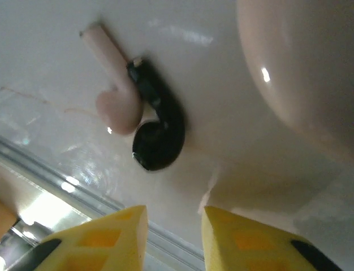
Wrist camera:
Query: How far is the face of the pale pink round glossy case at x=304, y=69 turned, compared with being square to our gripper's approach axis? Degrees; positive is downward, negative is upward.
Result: 19
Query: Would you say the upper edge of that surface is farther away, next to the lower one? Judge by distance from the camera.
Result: No.
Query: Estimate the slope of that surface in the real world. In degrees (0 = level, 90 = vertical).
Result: 0°.
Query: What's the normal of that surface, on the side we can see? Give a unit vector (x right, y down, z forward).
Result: (-0.44, 0.64, -0.63)
